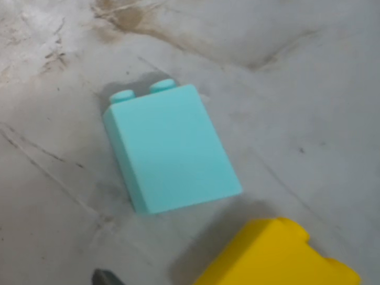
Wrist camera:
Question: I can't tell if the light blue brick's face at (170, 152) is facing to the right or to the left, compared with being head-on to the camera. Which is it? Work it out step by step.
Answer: Normal (right, down, forward): [0.36, -0.22, -0.91]
Result: Right.

